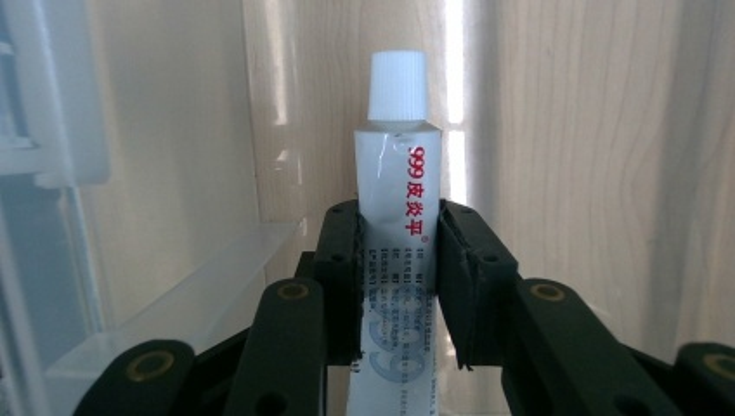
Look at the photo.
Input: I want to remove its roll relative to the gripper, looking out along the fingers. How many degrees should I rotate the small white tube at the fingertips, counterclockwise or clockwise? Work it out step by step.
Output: Ends: upper <398, 50>; lower <400, 415>
Axis, lower to upper (right, down, forward): [-0.01, -1.00, -0.09]
Fingers: [-0.01, -0.31, 0.95]
Result: Turn it CW by 1 degree.
